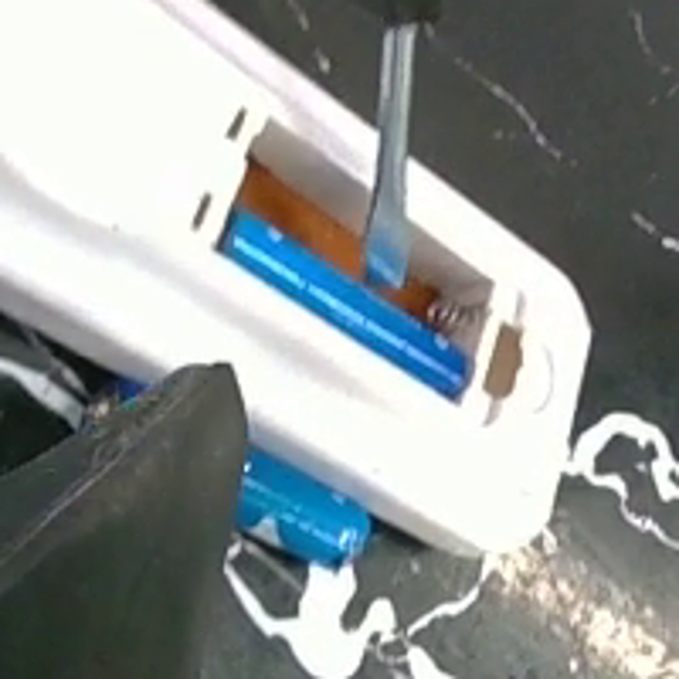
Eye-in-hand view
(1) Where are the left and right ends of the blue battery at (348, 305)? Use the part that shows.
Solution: (226, 228) and (468, 382)
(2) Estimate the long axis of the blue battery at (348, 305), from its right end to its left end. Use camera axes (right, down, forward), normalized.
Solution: x=-0.76, y=-0.47, z=-0.45
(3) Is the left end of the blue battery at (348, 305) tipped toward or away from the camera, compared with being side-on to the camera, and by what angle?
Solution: 26° toward
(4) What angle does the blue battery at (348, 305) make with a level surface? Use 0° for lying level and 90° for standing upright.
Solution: 4°
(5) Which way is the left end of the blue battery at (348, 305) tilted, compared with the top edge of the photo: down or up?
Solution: up
